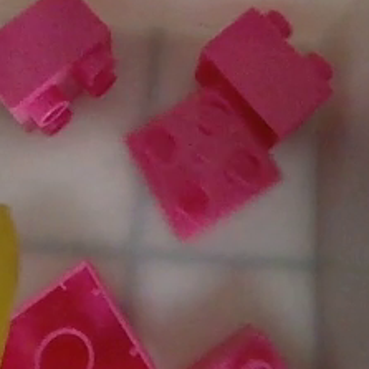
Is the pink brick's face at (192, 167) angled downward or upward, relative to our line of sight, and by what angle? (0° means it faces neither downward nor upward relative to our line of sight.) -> Upward by 10°.
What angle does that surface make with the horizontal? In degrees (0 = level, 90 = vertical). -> 7°.
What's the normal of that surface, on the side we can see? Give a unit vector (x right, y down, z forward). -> (-0.03, -0.15, -0.99)
